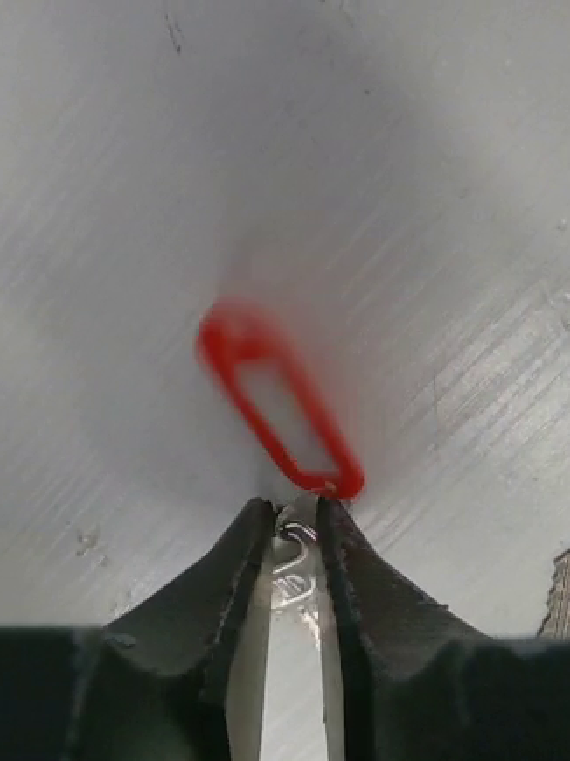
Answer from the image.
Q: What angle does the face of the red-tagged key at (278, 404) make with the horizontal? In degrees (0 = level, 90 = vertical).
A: 0 degrees
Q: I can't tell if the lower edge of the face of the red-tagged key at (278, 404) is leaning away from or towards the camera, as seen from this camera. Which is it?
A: Away
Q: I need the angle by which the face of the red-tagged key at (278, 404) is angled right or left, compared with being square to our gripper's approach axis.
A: Right by 1 degree
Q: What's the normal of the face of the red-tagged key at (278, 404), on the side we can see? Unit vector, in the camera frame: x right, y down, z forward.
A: [-0.02, 0.32, -0.95]
